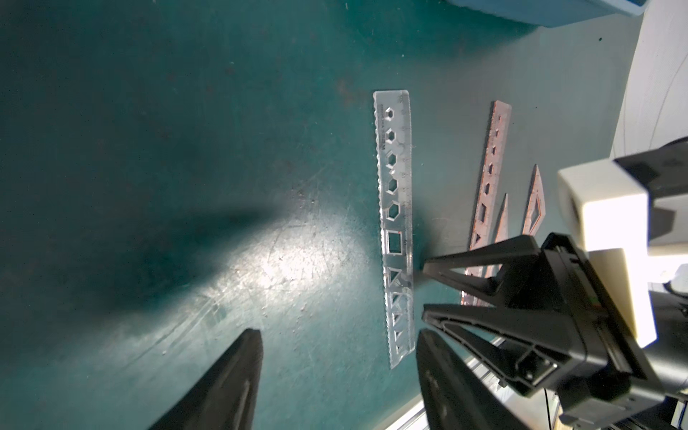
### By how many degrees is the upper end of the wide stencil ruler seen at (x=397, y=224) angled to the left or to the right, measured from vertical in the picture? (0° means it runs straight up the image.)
left by 2°

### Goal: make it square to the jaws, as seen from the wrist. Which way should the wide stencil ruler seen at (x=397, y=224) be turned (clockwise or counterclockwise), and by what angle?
turn it CW by 6°

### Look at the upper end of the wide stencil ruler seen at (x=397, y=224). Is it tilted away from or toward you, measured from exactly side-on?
toward

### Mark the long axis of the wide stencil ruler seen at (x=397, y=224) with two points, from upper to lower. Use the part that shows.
(x=392, y=89) and (x=401, y=368)

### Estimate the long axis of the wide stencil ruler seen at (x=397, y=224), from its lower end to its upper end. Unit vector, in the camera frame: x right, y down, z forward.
x=-0.10, y=-0.94, z=-0.31

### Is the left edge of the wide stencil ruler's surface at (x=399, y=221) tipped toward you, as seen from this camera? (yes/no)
yes

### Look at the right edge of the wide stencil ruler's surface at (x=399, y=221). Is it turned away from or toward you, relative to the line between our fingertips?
away

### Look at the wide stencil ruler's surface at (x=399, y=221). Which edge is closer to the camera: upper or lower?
upper

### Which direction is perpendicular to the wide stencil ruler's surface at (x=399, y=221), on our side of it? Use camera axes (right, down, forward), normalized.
x=0.55, y=0.21, z=-0.81

